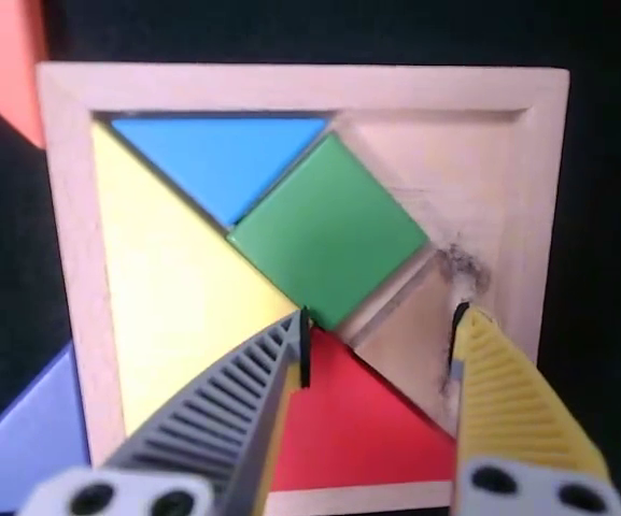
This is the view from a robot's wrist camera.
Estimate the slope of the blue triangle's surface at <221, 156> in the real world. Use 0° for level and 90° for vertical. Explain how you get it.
Normal (right, down, forward): [0.03, 0.25, -0.97]
Up: [0.04, 0.25, -0.97]
Result: 1 degree
